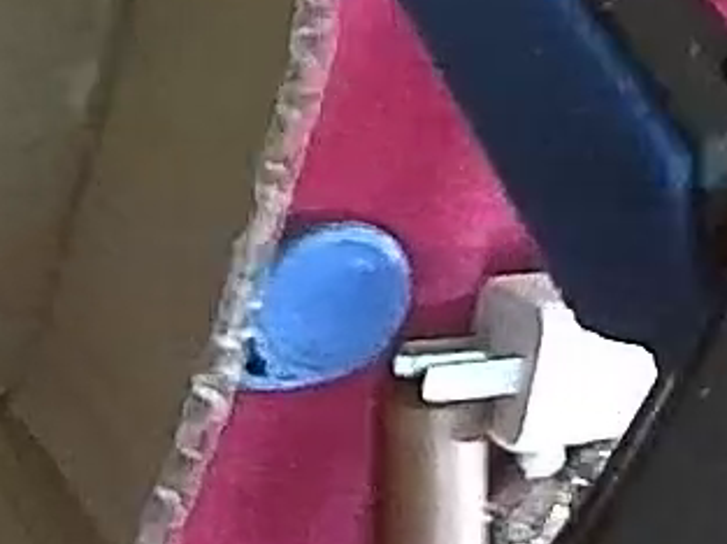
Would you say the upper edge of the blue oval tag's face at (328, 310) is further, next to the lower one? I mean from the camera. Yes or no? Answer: No.
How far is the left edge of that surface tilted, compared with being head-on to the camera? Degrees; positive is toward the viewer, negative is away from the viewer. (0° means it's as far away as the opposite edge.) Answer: 25
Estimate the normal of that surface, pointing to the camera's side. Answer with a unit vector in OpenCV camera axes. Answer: (0.42, 0.29, -0.86)
